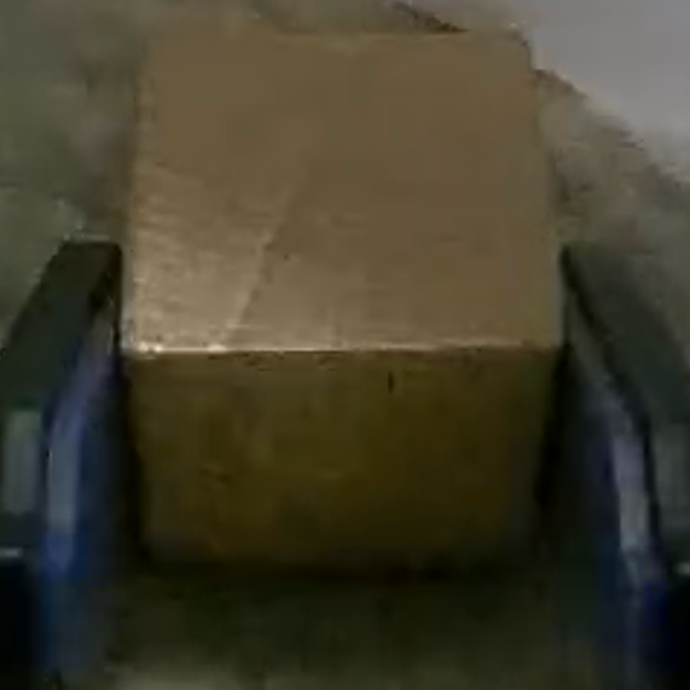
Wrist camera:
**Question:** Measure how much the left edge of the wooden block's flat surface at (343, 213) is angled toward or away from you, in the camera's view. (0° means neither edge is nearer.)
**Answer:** 0°

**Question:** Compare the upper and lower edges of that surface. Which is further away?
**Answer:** the upper edge

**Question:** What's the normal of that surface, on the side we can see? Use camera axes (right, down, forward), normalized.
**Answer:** [0.01, -0.63, -0.78]

